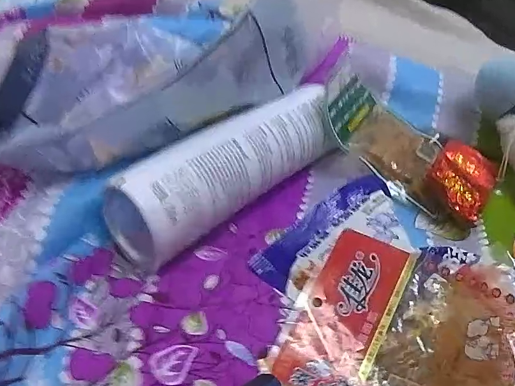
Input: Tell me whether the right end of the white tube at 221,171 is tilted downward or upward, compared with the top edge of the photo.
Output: up
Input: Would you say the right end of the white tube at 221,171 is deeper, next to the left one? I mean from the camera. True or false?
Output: true
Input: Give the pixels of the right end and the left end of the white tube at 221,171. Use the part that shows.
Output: 333,107 and 115,242
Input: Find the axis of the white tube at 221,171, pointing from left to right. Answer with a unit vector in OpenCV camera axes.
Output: x=0.65, y=-0.44, z=0.62
